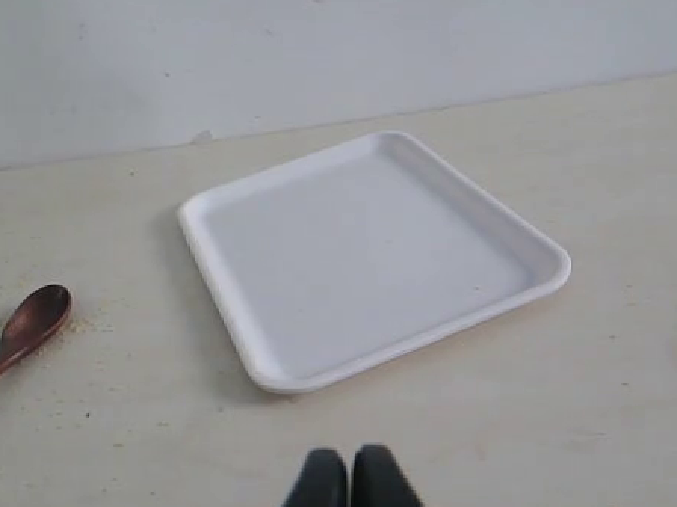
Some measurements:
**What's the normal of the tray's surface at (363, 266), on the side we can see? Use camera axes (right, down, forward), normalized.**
(-0.18, -0.83, -0.53)

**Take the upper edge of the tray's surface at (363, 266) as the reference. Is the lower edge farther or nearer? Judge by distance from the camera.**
nearer

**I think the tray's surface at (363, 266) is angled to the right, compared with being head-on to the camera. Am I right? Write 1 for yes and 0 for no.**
0

